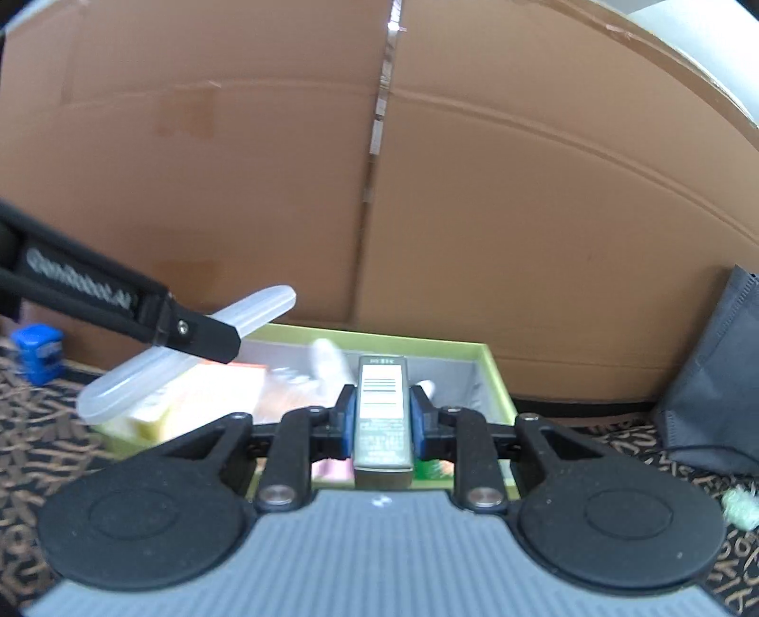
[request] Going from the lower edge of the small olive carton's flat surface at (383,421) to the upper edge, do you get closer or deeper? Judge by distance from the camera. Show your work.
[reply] Normal (right, down, forward): [-0.02, -0.90, -0.43]
Result: Deeper
